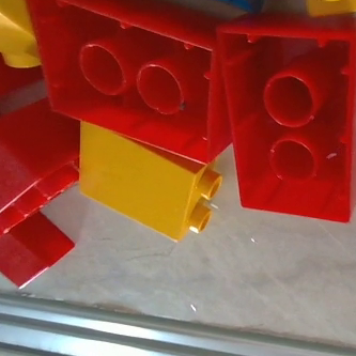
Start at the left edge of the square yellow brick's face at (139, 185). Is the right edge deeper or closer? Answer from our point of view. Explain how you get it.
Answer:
Normal (right, down, forward): [-0.49, 0.49, -0.72]
Result: closer
